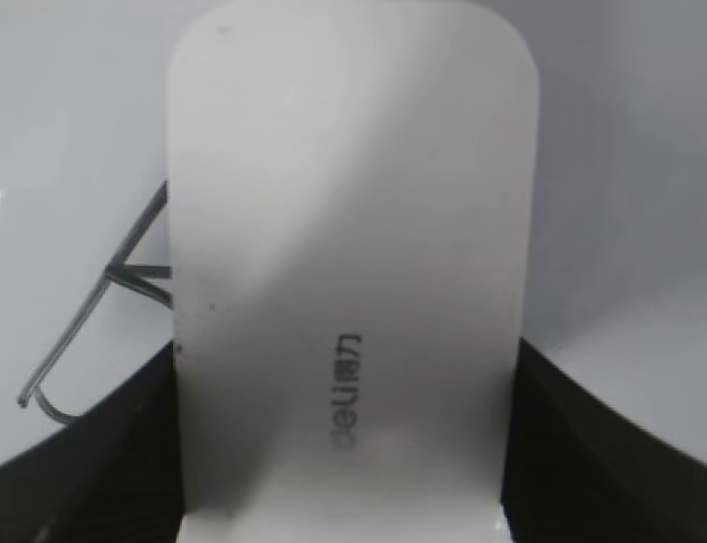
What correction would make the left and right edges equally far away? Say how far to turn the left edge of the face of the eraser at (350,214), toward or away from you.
0 deg
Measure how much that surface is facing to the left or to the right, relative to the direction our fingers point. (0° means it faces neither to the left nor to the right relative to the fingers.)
2 deg to the left
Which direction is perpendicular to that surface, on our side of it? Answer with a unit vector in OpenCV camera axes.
(0.01, 0.15, -0.99)
